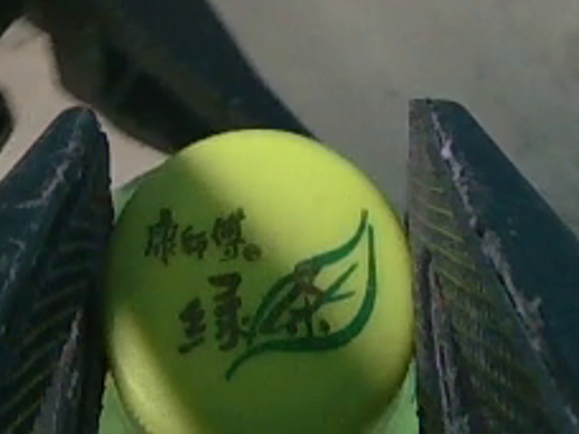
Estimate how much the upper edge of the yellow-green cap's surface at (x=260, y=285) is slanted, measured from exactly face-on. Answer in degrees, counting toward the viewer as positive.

-11

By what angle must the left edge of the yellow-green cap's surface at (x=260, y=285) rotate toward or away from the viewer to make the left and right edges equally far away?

turn it away from the viewer by 3 degrees

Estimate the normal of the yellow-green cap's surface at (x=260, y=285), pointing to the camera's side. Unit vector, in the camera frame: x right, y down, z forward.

[0.07, -0.25, -0.96]

